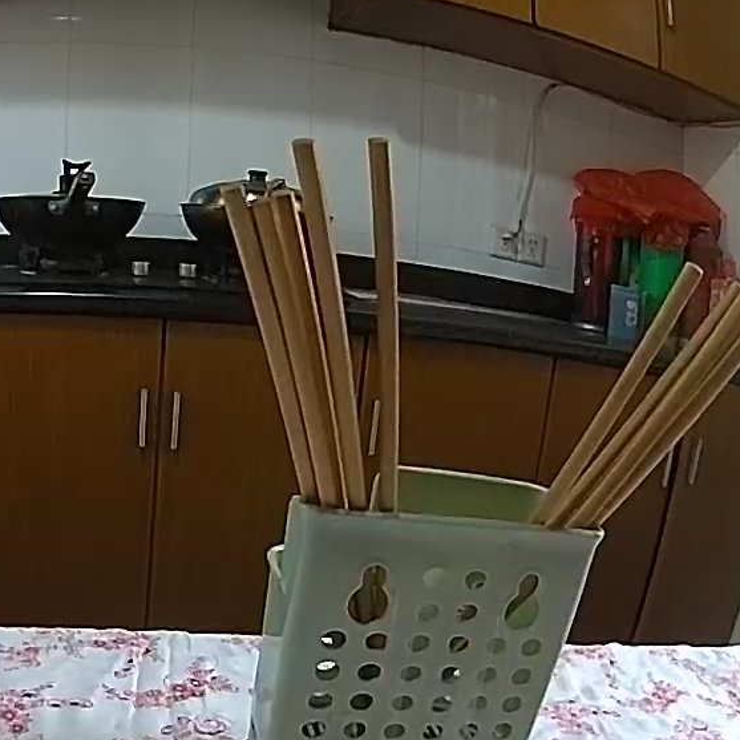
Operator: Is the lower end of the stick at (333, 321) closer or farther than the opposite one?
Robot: farther
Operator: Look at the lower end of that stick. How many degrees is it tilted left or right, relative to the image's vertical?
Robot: right by 8°
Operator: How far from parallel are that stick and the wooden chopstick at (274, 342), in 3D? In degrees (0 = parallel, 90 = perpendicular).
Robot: 3°
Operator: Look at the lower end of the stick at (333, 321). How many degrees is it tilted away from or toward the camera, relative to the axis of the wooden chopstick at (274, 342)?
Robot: toward the camera by 2°
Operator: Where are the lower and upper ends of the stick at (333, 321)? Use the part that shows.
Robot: (355, 507) and (300, 138)
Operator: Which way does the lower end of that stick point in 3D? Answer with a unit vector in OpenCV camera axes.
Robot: (0.08, 0.86, 0.51)
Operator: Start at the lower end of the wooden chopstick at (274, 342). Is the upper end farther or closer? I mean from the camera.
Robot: closer
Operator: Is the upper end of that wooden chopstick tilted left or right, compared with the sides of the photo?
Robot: left
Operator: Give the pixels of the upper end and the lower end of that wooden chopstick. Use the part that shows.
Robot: (231, 184) and (310, 503)
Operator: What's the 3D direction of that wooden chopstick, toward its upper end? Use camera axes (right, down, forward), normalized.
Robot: (-0.12, -0.84, -0.53)
